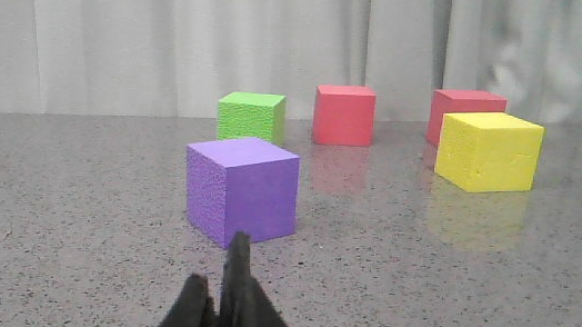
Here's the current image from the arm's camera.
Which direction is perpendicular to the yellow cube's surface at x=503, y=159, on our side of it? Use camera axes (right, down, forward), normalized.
[0.24, 0.32, -0.92]

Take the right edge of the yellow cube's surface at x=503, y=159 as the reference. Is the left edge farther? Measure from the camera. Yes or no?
No

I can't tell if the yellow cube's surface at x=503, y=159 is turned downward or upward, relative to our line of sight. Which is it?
Down

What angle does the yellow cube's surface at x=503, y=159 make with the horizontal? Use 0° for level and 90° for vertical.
89°

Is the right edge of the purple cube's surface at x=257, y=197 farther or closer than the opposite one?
Farther

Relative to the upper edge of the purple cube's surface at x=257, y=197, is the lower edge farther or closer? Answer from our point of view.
Farther

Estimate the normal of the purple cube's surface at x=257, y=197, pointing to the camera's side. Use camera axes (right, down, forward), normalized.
[0.57, 0.28, -0.77]

